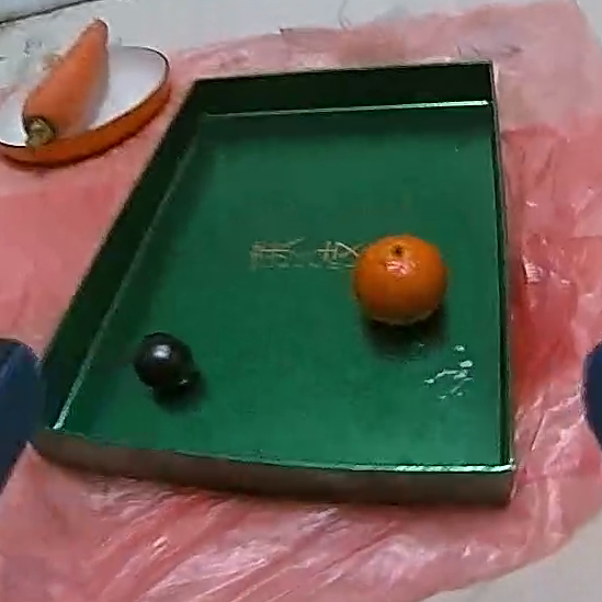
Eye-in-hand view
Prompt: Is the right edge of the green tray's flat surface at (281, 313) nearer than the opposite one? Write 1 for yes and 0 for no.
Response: 1

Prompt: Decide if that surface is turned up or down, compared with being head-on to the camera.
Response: Up

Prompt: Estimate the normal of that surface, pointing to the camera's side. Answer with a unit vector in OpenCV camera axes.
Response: [-0.20, -0.65, -0.74]

